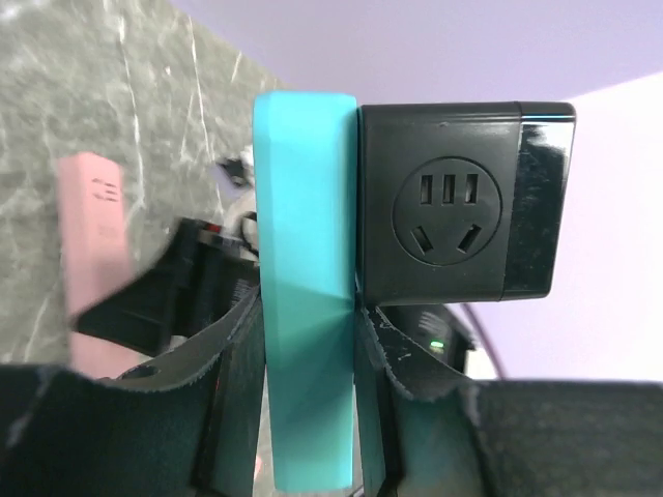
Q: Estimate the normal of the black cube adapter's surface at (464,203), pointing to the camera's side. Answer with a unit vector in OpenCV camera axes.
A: (0.01, 0.23, -0.97)
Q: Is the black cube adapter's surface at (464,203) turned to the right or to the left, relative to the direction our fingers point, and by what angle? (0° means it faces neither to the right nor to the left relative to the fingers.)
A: 1 degree right.
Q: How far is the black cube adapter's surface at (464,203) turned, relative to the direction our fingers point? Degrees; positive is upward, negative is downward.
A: 37
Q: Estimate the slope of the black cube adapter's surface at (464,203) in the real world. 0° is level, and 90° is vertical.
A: 61 degrees.
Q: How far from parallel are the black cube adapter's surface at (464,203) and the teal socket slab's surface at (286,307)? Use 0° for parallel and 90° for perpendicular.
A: 1 degree.
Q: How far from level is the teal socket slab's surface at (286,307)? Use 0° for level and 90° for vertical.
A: 60 degrees.
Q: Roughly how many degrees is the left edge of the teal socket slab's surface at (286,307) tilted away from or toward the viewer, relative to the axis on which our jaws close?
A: 2 degrees toward.
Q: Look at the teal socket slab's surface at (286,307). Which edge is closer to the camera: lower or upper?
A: Upper.
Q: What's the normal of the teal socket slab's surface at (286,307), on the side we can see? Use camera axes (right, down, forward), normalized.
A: (0.02, 0.24, -0.97)
